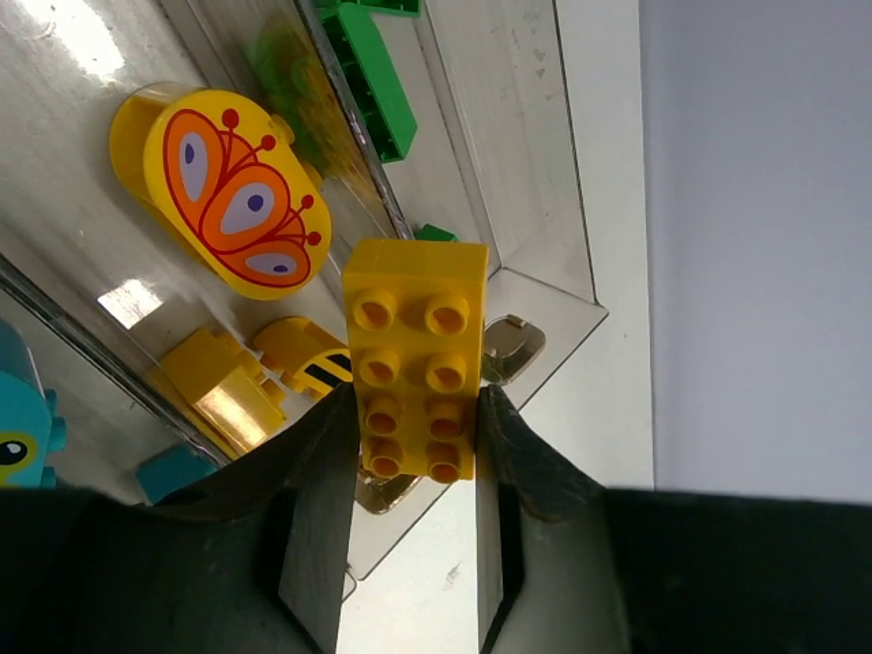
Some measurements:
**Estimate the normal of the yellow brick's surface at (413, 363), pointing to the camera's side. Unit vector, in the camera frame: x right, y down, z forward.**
[-0.11, 0.52, -0.85]

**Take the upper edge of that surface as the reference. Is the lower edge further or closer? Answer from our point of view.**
further

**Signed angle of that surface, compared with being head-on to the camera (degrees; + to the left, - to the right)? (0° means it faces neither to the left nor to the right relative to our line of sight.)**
11

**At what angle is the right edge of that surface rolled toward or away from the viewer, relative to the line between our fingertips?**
7° toward the viewer

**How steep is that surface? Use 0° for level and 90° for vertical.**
49°

